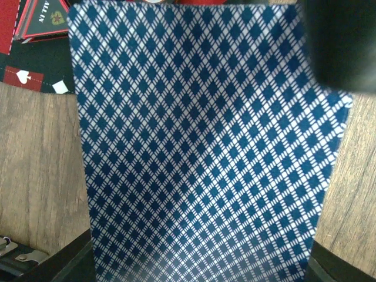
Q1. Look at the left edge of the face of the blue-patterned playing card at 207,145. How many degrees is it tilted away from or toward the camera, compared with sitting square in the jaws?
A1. Away by 4 degrees.

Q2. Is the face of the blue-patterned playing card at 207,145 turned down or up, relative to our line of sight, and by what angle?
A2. Down by 20 degrees.

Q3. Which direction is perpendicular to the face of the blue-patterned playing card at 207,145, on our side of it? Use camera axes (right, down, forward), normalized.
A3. (-0.08, 0.31, -0.95)

